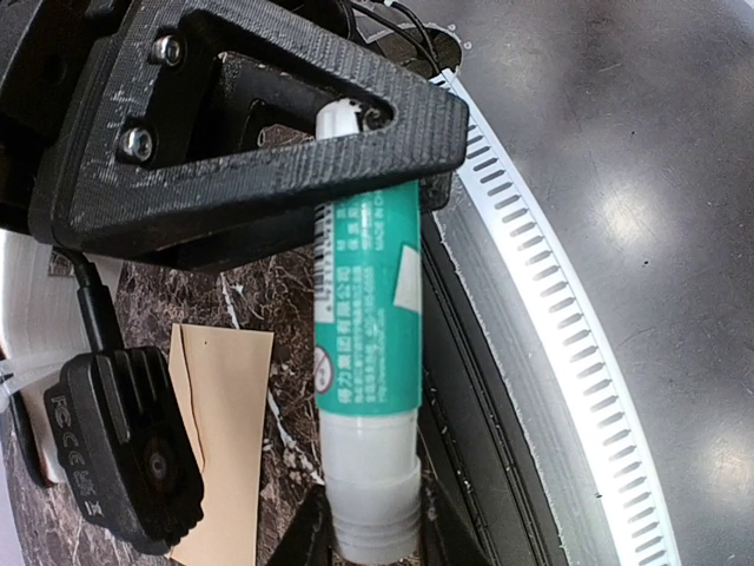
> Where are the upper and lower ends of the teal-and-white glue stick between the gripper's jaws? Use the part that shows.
(367, 182) and (374, 563)
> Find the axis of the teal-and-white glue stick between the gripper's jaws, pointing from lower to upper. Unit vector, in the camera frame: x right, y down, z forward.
[-0.02, -1.00, 0.01]
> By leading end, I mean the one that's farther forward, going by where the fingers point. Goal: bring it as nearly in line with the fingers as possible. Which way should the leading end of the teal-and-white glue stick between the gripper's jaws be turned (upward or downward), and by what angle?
Turn it 66 degrees downward.
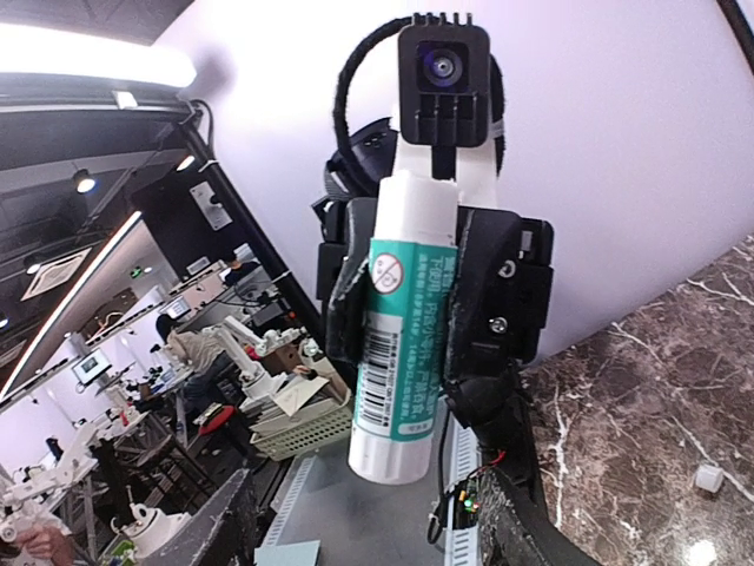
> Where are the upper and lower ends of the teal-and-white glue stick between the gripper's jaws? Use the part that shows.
(415, 172) and (389, 484)
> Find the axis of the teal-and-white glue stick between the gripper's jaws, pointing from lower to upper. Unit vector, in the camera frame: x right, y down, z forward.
[0.07, -1.00, -0.06]
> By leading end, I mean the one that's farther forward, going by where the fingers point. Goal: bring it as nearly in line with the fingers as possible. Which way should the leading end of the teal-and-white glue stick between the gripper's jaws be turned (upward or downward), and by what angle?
Turn it 68 degrees downward.
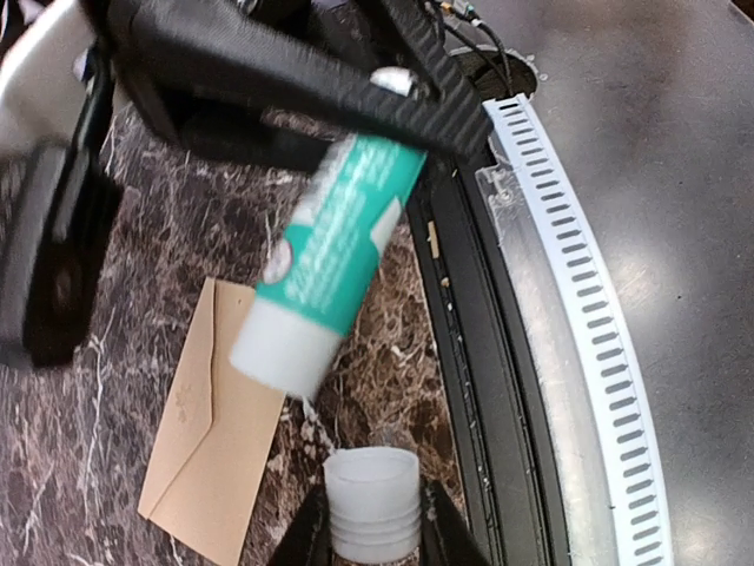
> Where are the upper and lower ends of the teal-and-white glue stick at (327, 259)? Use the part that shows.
(389, 133) and (268, 385)
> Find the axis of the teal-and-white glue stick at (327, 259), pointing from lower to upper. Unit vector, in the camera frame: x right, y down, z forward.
[0.40, -0.90, 0.17]
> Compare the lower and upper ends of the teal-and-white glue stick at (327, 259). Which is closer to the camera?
The lower end.
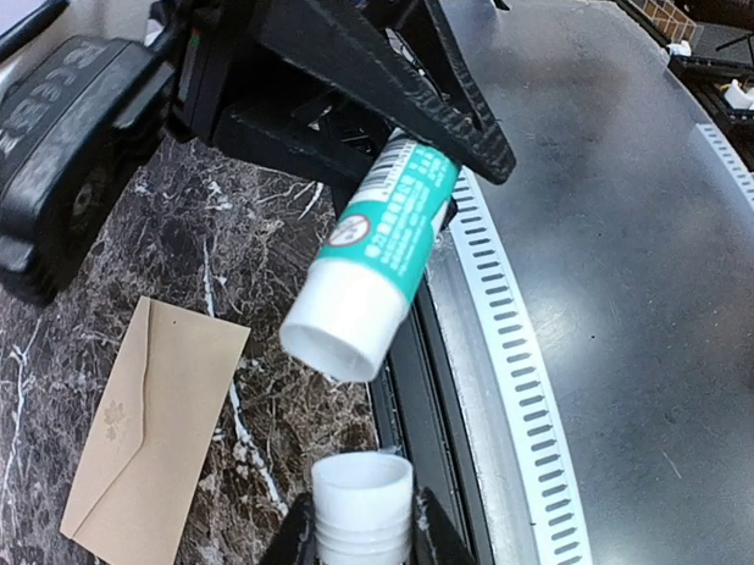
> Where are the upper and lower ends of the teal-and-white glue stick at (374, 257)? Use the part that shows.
(427, 143) and (320, 371)
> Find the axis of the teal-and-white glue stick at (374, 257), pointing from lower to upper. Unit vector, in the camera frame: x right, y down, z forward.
[0.35, -0.79, 0.51]
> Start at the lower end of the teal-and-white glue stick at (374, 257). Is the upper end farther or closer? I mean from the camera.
Farther.
